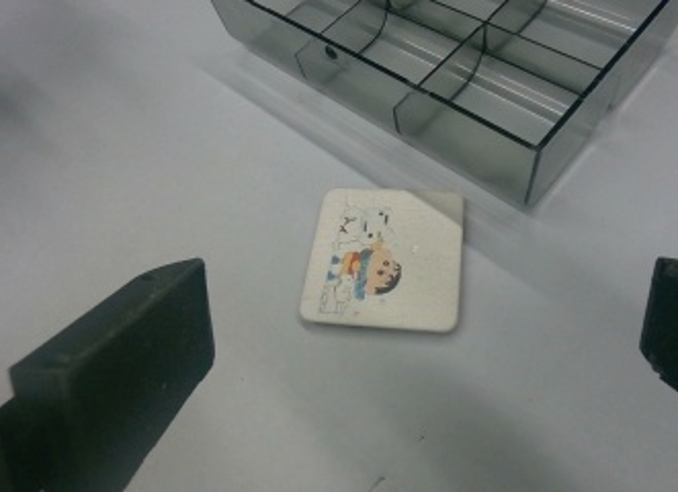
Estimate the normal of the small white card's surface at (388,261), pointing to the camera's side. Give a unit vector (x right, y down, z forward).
(-0.23, -0.44, -0.87)
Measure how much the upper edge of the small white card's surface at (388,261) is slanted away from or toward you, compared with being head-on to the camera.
away from me by 24 degrees
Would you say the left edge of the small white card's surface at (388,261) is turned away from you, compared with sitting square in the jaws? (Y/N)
Y
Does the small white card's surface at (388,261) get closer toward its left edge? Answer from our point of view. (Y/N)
N
